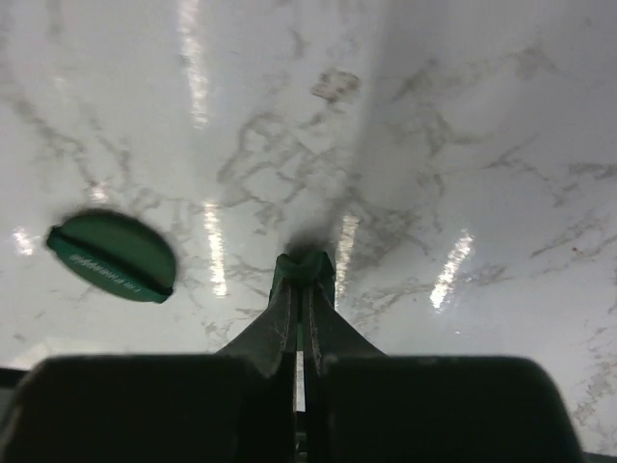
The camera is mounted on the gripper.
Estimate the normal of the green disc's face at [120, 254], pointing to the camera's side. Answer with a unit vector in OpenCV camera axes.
[0.00, 0.51, -0.86]

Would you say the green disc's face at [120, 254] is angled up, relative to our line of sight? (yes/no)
No.

